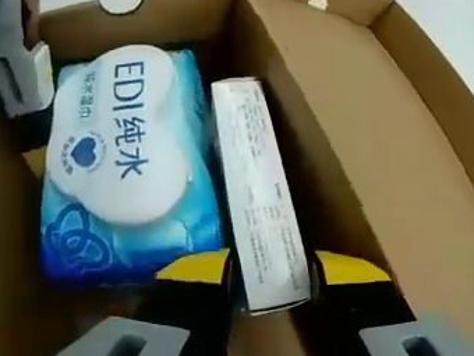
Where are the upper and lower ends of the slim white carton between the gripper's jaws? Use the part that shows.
(233, 77) and (283, 309)

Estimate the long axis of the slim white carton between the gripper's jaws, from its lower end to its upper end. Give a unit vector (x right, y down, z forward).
[-0.15, -0.87, 0.46]

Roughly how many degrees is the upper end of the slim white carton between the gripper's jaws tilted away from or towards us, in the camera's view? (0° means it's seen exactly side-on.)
Away by 28 degrees

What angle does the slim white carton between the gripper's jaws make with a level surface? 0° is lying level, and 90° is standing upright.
4 degrees

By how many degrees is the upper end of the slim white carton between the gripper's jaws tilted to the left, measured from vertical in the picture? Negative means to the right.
12

